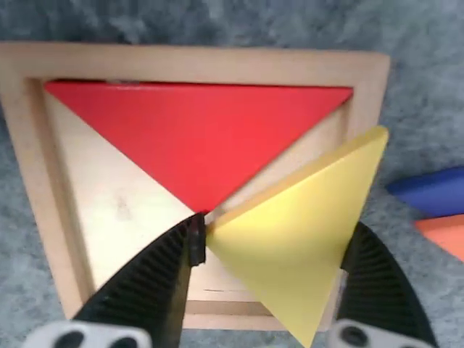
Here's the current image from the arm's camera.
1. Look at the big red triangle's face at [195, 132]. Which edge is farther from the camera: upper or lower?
The lower edge.
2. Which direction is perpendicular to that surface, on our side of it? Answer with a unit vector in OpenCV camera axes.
(0.03, 0.48, -0.88)
